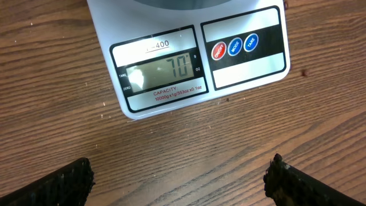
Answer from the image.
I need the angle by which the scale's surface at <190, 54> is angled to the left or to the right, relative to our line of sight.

To the right by 9°

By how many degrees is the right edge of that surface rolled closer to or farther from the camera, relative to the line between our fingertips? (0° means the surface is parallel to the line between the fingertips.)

Farther from the camera by 7°

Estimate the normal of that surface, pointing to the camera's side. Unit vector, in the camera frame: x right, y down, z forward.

(0.13, 0.18, -0.98)

